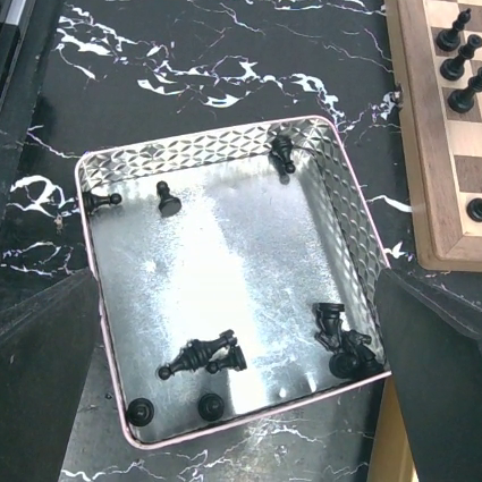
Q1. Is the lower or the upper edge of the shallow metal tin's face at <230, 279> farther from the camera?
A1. upper

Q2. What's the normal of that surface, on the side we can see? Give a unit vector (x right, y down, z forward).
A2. x=0.14, y=-0.32, z=-0.94

